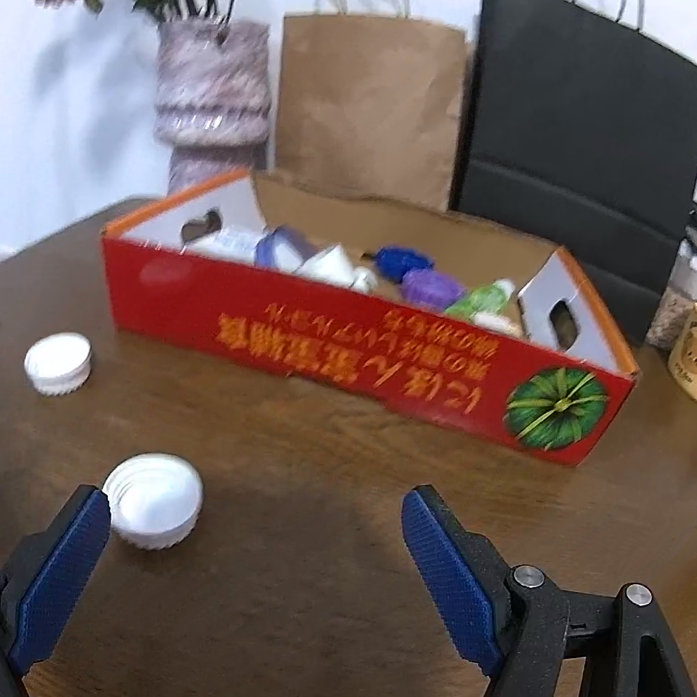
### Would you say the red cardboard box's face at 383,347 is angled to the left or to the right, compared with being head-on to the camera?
left

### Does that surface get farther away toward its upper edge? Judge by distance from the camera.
no

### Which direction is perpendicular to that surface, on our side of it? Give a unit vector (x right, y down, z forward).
[-0.24, 0.55, -0.80]

